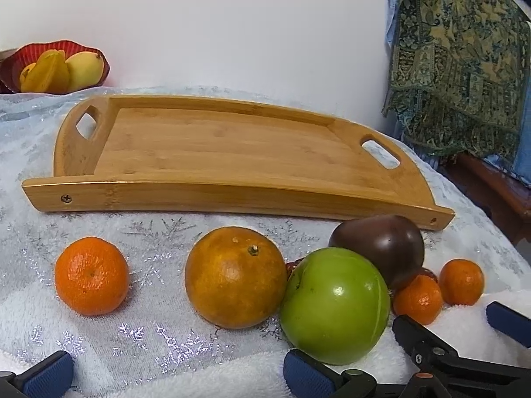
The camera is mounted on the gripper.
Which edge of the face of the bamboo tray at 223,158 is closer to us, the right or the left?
The left edge

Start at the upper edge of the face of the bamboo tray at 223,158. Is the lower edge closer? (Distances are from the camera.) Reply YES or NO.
YES

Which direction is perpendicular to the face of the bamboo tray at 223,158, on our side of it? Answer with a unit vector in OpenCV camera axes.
(0.22, -0.86, -0.47)

